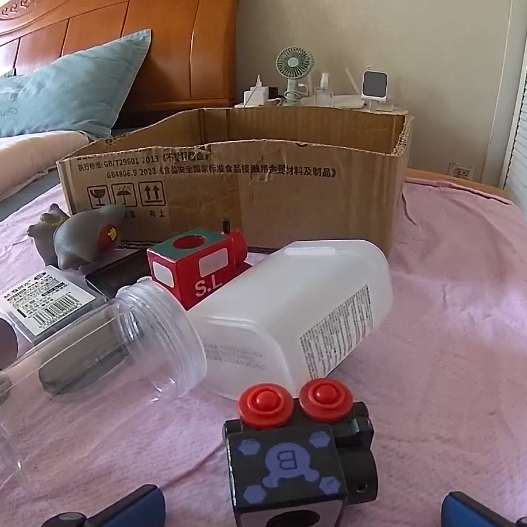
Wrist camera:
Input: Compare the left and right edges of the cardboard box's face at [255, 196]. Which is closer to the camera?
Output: The right edge.
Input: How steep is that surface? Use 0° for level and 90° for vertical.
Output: 90 degrees.
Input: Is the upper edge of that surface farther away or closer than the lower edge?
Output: Closer.
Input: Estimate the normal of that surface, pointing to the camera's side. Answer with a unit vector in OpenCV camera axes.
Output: x=-0.30, y=0.46, z=-0.84
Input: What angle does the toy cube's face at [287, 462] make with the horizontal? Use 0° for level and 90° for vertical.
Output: 4 degrees.
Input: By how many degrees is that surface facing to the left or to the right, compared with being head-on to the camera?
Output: 0 degrees.
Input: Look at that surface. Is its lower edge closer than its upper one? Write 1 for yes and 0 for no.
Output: 1
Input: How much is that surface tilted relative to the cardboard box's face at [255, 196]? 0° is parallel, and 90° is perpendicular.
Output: 86 degrees.
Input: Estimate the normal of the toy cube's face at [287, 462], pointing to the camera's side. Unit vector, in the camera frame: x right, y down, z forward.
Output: x=-0.03, y=-0.84, z=-0.54
